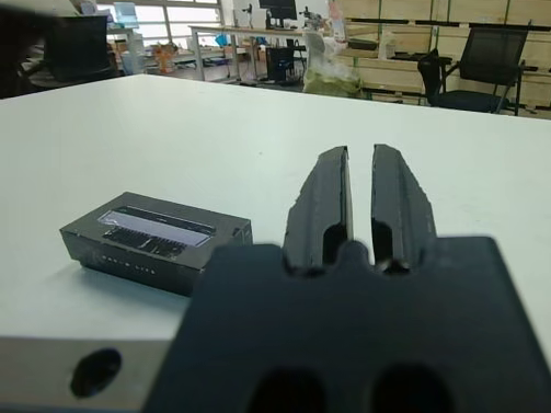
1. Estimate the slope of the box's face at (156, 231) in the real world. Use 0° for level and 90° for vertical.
8 degrees
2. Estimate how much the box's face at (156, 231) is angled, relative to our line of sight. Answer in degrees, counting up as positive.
52
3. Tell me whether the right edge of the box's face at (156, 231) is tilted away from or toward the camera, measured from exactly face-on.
toward the camera
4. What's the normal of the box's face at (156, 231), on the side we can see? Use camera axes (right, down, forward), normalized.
[-0.13, -0.79, -0.60]
